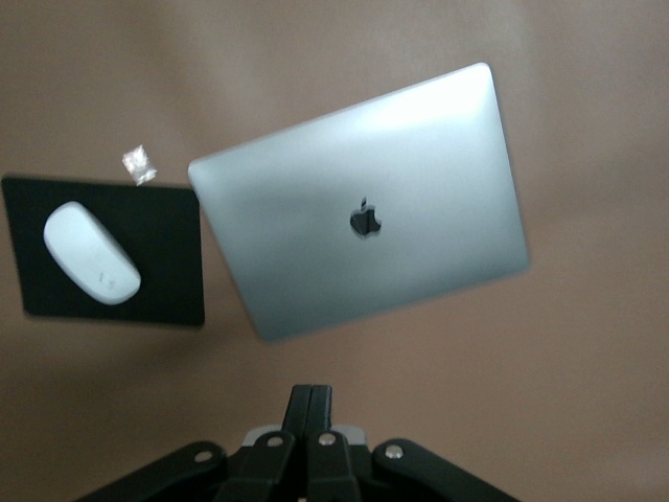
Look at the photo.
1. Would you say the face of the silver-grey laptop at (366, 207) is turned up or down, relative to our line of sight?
Down.
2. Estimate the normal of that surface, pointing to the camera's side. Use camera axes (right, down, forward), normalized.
x=-0.03, y=0.29, z=-0.96
